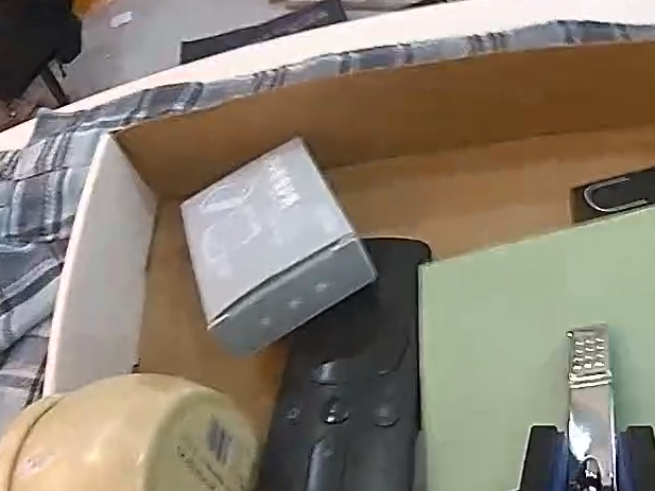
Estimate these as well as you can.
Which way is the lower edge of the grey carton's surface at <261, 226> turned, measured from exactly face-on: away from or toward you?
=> toward
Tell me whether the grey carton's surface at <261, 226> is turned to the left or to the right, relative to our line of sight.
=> left
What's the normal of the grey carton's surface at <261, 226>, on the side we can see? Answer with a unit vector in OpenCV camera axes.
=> x=-0.39, y=-0.68, z=-0.62
